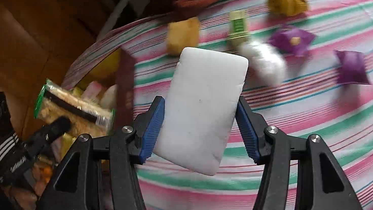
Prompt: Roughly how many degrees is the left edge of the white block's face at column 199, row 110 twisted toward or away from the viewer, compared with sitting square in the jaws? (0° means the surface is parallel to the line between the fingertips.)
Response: 13 degrees away

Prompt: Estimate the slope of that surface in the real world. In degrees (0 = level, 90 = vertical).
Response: 20 degrees

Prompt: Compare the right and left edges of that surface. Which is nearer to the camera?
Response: right

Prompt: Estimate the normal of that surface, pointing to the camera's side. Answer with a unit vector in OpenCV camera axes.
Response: (-0.29, -0.08, -0.95)

